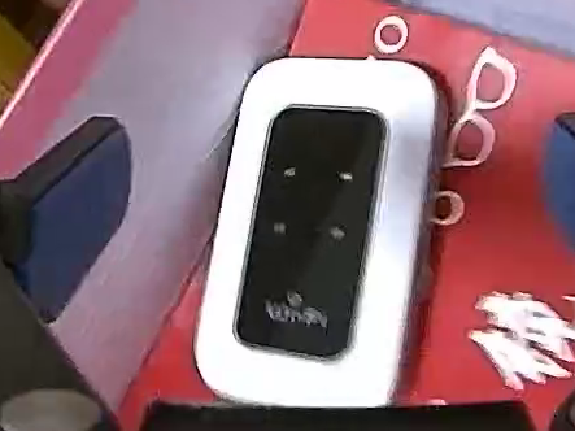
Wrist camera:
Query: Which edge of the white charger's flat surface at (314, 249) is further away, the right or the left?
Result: left
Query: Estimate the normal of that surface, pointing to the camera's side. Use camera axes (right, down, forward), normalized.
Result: (-0.43, -0.16, -0.89)
